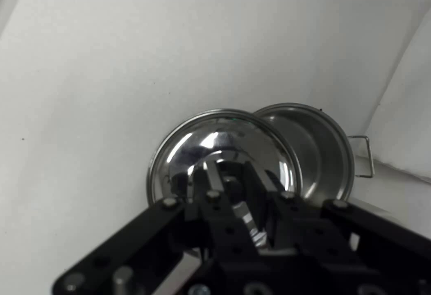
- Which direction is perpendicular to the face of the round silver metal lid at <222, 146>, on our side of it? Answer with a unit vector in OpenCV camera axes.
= (0.09, -0.02, -1.00)
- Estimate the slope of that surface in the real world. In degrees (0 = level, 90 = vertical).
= 6°
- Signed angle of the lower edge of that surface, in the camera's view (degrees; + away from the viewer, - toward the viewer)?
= -2
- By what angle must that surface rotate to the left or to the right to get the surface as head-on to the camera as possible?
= Turn it 6° left
